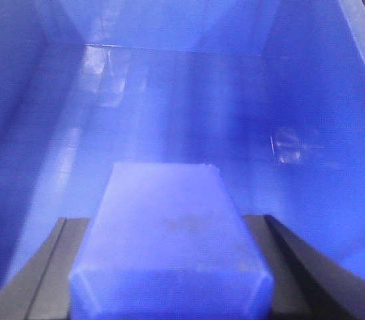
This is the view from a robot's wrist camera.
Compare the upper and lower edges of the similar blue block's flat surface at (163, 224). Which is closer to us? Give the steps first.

Normal (right, down, forward): (0.03, -0.90, -0.43)
Result: the lower edge

